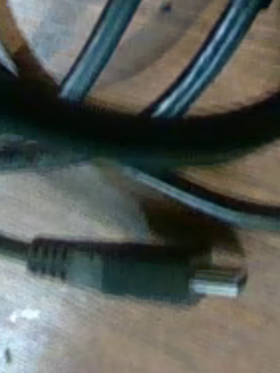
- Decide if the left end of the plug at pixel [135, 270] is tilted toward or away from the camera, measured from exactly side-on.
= Away from the camera
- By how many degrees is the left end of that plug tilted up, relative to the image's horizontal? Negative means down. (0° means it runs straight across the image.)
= 7
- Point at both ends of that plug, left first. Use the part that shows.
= [27, 257] and [245, 283]
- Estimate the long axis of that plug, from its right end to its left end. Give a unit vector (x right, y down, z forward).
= (-0.92, -0.06, 0.39)
